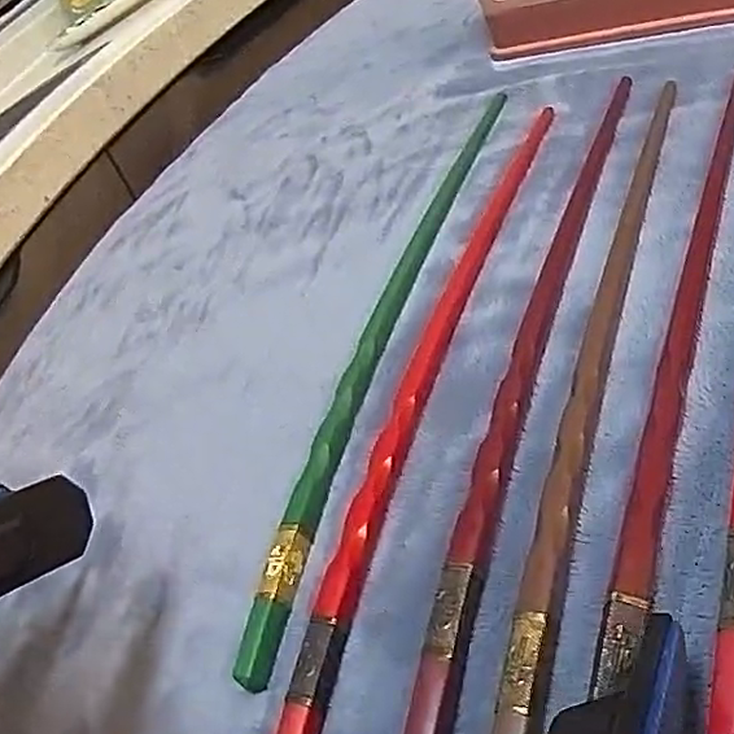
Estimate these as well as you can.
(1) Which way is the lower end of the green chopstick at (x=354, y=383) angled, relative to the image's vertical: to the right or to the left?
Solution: Left.
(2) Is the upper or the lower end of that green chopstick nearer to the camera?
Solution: Lower.
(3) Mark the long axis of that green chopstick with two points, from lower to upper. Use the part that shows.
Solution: (x=246, y=689) and (x=504, y=93)
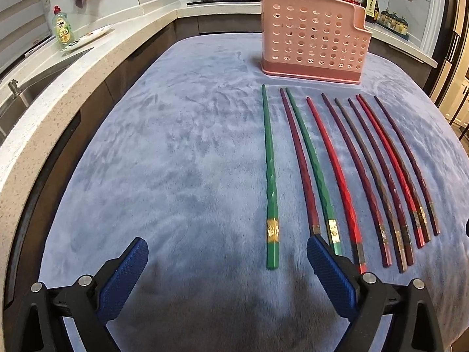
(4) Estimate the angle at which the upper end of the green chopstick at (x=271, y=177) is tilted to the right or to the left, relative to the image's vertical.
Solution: Left by 3°.
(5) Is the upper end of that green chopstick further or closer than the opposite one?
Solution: Further.
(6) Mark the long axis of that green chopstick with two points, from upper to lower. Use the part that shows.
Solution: (x=263, y=84) and (x=272, y=269)
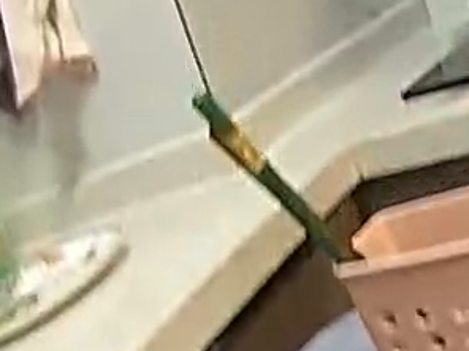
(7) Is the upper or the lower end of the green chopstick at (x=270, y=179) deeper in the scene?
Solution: Lower.
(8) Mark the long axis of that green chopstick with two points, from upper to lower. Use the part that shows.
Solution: (x=193, y=96) and (x=349, y=261)
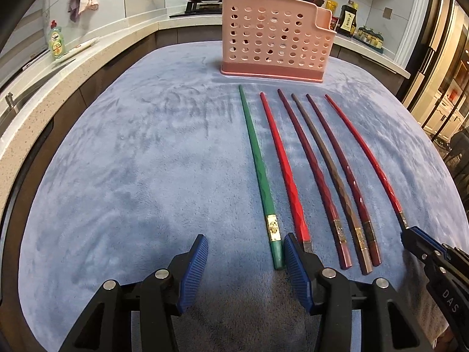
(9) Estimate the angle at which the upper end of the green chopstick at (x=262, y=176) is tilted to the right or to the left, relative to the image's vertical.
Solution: Left by 13°.
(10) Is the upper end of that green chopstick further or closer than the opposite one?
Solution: Further.
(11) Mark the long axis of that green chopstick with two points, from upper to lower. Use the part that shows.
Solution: (x=239, y=85) and (x=281, y=269)
